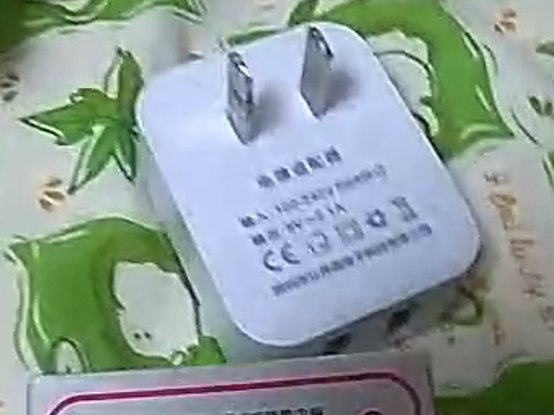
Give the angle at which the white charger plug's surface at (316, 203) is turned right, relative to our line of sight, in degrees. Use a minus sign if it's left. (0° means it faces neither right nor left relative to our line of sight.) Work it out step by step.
Normal (right, down, forward): (0.07, -0.47, -0.88)
Result: 7
